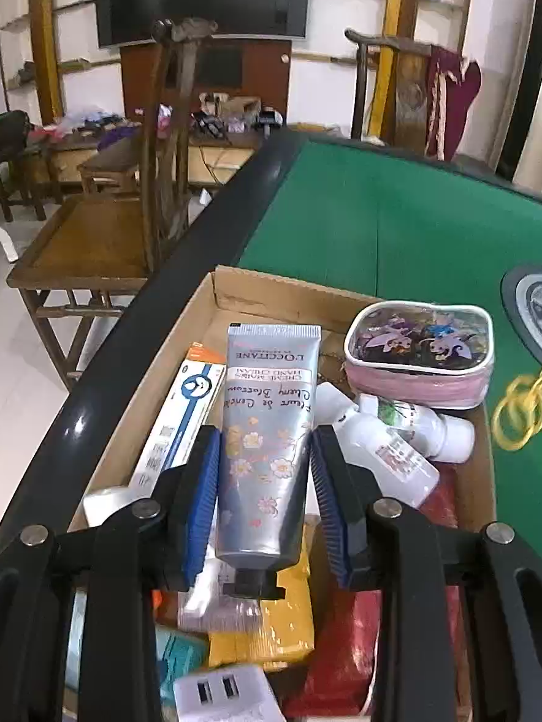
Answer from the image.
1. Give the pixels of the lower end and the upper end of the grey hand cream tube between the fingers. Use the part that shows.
(259, 599) and (270, 323)
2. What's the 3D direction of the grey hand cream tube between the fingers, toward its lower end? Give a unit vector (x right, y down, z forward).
x=-0.03, y=0.80, z=-0.61
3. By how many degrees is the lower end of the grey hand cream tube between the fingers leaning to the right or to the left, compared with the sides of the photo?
left by 2 degrees
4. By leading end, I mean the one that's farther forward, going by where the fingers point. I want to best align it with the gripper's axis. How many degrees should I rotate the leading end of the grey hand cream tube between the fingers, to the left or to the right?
turn it left by 3 degrees
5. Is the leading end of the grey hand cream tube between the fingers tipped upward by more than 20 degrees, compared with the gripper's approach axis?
yes
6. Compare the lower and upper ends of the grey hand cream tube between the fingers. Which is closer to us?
lower
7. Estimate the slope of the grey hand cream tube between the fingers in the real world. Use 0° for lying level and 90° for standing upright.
2 degrees
